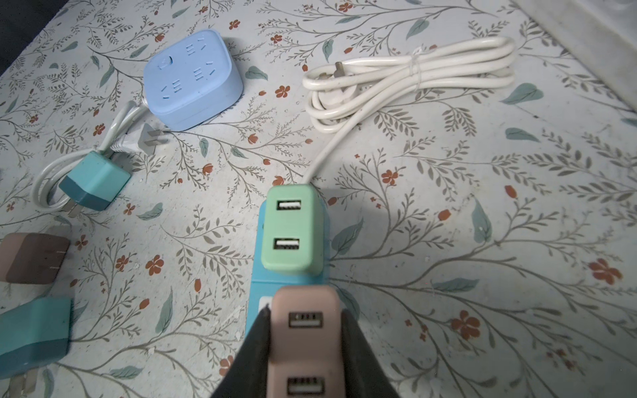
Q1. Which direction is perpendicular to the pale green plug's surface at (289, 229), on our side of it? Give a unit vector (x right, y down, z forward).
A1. (-0.13, -0.33, -0.94)

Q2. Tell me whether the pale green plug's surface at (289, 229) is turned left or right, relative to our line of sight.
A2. Left.

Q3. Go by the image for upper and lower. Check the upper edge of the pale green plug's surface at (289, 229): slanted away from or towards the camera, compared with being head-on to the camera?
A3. Away from the camera.

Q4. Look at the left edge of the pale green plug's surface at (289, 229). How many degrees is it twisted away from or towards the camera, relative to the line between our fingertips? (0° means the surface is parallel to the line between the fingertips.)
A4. Away from the camera by 11°.

